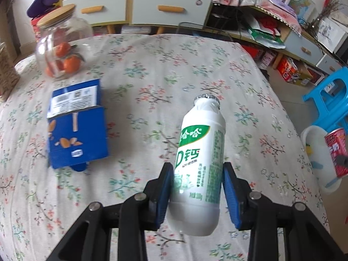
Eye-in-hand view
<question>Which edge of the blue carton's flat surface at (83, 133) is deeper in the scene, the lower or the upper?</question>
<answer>the upper edge</answer>
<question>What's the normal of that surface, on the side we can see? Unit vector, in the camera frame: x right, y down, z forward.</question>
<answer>[0.19, -0.39, -0.90]</answer>
